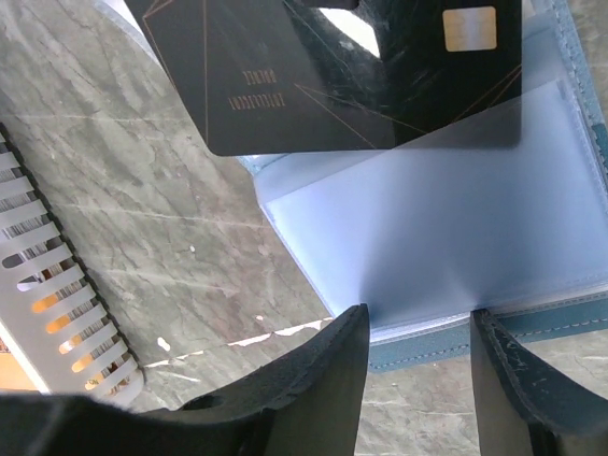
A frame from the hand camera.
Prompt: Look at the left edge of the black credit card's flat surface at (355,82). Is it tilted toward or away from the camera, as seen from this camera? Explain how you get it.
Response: Normal (right, down, forward): (-0.30, 0.59, -0.75)
Result: Away from the camera

